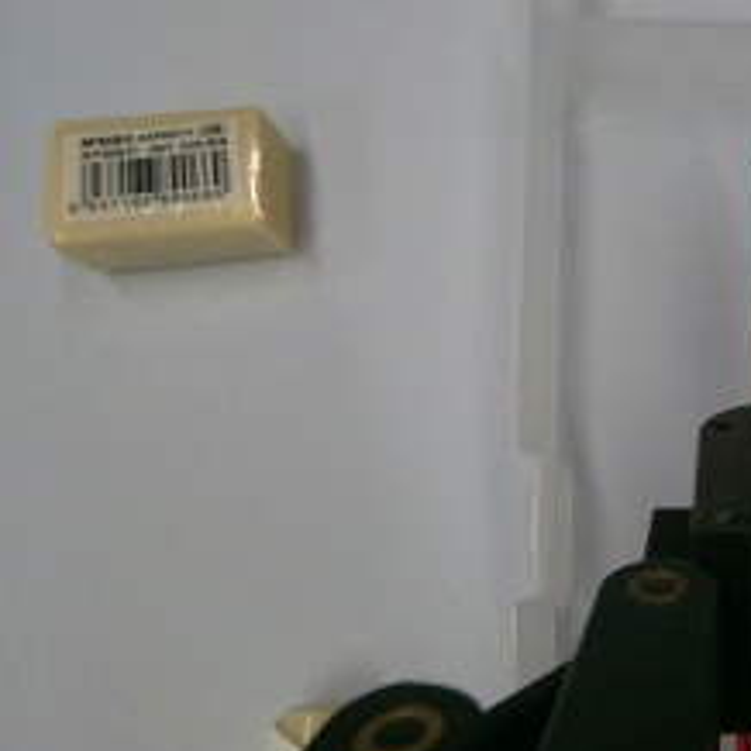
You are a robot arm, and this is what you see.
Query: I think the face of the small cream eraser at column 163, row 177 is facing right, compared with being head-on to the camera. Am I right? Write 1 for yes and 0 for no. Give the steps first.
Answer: Normal (right, down, forward): (-0.33, -0.22, -0.92)
Result: 0
